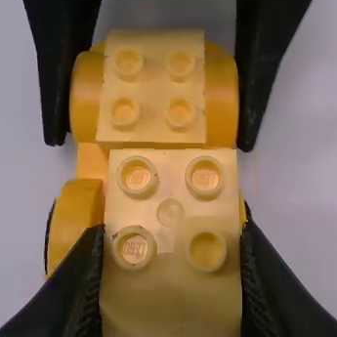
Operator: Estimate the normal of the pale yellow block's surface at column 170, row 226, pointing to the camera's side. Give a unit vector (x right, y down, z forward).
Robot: (-0.01, -0.35, -0.94)
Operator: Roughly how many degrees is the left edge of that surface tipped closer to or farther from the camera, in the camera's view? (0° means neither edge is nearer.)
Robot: 1 degree farther.
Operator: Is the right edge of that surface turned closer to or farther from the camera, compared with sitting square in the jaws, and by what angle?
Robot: 0 degrees.
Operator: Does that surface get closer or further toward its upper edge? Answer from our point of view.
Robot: Further.
